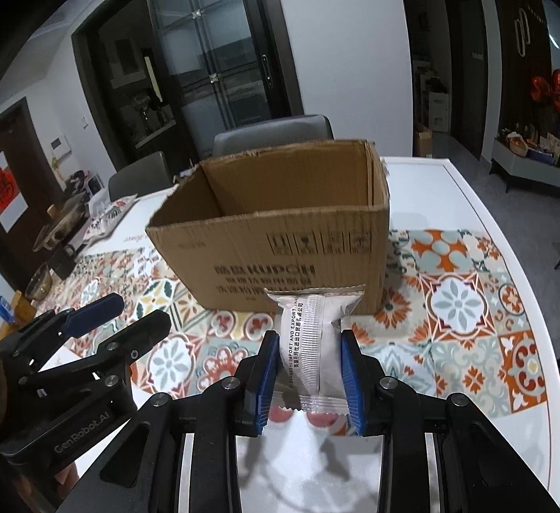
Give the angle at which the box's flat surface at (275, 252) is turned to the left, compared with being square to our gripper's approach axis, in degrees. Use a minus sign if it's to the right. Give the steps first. Normal (right, down, forward): [-0.19, 0.74, -0.65]
Fingers: [0.11, -0.19, 0.97]
Result: 8
